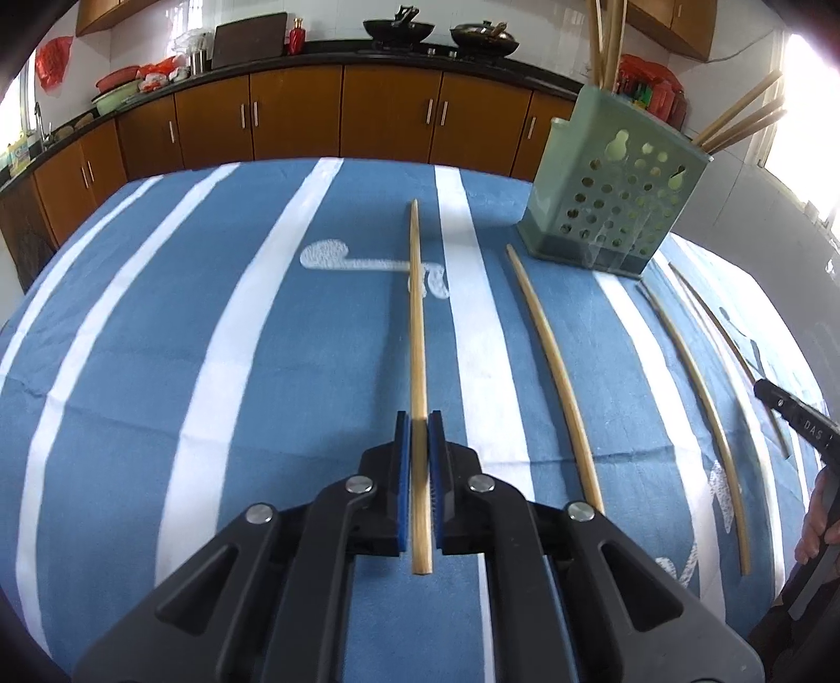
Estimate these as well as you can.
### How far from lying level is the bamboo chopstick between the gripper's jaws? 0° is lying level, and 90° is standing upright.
3 degrees.

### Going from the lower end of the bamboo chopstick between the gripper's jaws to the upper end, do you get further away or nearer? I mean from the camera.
Further away.

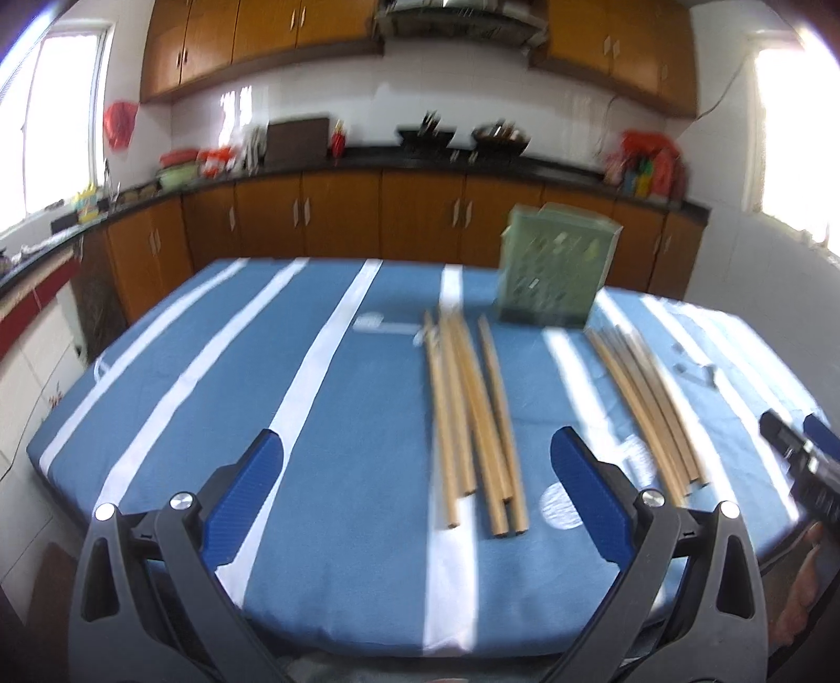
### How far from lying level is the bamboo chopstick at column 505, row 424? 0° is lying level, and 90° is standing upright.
1 degree.

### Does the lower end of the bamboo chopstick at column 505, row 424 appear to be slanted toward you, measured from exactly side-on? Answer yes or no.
Yes.

